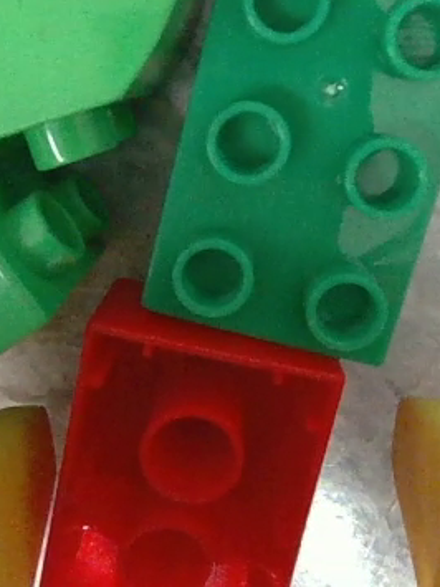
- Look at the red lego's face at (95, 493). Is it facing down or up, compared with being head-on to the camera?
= Down
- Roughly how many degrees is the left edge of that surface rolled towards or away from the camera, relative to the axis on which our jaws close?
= Away by 1 degree
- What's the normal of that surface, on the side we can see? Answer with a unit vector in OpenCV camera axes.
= [-0.02, 0.31, -0.95]
